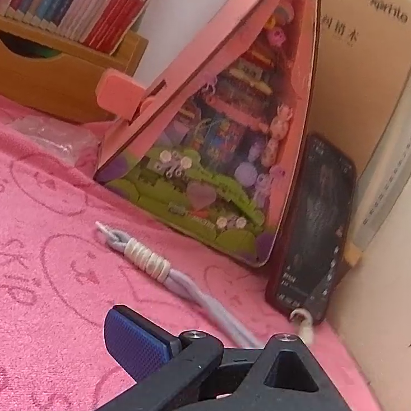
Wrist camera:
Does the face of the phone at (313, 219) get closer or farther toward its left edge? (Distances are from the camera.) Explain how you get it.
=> Normal (right, down, forward): x=0.45, y=-0.10, z=-0.89
Result: closer
